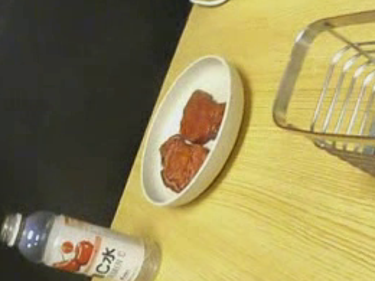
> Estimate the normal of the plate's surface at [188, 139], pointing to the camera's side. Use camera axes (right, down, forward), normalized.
[-0.83, -0.33, -0.44]
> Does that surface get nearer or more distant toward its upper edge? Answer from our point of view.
More distant
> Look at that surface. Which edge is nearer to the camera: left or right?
The right edge
